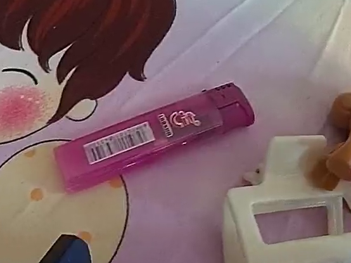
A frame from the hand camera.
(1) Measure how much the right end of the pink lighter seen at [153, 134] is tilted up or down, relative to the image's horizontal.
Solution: 22° up
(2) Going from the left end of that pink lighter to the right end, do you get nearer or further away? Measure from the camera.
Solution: further away
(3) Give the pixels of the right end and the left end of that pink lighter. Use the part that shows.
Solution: [248, 97] and [59, 172]
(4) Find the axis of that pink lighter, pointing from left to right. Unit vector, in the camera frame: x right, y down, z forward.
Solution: [0.90, -0.35, 0.24]
